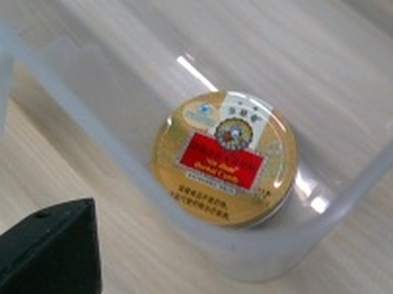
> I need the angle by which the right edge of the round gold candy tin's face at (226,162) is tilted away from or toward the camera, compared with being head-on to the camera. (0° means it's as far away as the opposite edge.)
3° toward
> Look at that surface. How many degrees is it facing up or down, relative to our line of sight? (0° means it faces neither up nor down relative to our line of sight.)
21° up
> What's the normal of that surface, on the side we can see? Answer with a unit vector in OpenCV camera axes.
x=-0.12, y=-0.39, z=-0.91
